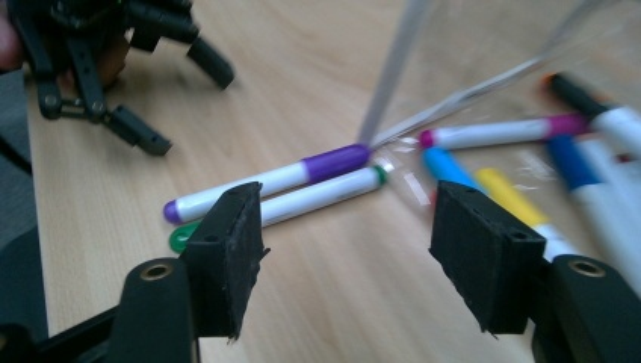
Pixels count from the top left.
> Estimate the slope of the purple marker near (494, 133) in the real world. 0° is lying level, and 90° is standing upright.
1°.
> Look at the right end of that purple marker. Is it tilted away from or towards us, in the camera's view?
Away.
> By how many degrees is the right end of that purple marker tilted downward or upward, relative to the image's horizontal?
6° up.
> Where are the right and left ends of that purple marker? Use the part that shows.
(585, 124) and (420, 141)
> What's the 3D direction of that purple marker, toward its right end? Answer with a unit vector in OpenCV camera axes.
(0.99, -0.12, 0.09)
